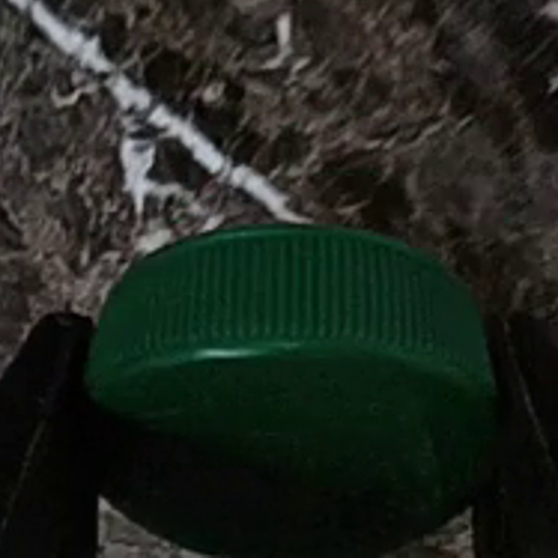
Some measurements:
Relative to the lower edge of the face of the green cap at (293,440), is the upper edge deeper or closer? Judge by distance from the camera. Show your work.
Normal (right, down, forward): [-0.02, 0.70, -0.71]
Result: closer

